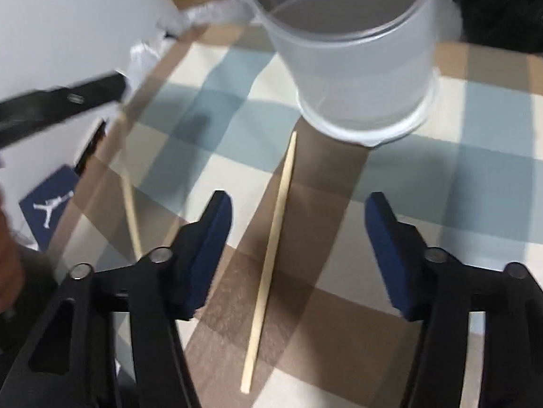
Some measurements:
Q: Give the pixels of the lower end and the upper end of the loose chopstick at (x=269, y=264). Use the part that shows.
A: (x=243, y=394) and (x=295, y=130)
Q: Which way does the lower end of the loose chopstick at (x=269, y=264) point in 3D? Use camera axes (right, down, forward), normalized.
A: [-0.20, 0.94, -0.26]
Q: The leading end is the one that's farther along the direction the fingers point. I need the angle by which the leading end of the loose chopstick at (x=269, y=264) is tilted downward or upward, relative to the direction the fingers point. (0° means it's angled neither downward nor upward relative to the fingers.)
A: 43° up.
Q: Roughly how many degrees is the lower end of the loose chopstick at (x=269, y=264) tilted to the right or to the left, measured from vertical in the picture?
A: 11° left.
